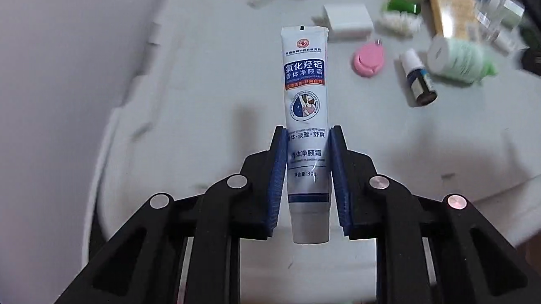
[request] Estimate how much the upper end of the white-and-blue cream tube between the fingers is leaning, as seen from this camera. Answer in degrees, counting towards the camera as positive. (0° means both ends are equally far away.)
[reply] 2
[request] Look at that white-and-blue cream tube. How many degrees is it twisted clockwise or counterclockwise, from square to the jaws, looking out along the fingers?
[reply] 2° counterclockwise
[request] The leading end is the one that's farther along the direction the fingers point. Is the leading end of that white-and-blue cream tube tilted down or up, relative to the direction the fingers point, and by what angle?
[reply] 62° up
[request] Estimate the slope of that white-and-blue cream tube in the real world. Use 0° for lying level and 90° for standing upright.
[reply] 24°
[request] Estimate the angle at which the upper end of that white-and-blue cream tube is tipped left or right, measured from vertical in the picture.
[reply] 2° left
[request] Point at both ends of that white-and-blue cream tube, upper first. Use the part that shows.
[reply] x=304, y=26 and x=310, y=243
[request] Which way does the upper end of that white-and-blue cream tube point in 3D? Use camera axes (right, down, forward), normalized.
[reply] x=-0.02, y=-1.00, z=-0.09
